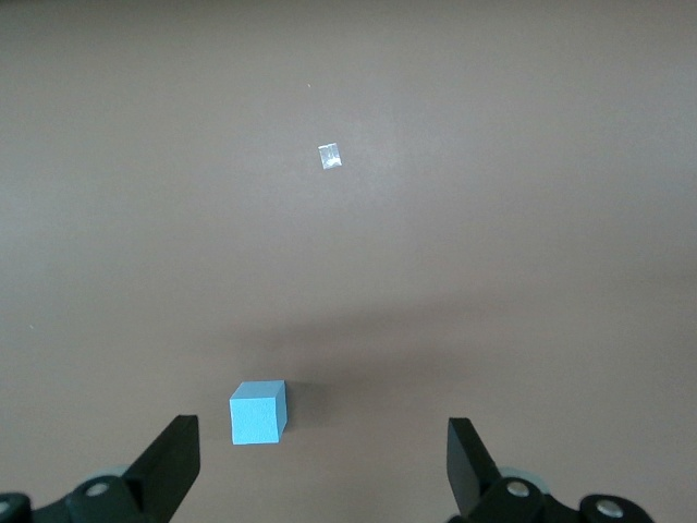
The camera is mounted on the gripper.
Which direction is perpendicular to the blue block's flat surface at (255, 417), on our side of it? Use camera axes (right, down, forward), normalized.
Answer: x=-0.03, y=0.04, z=-1.00
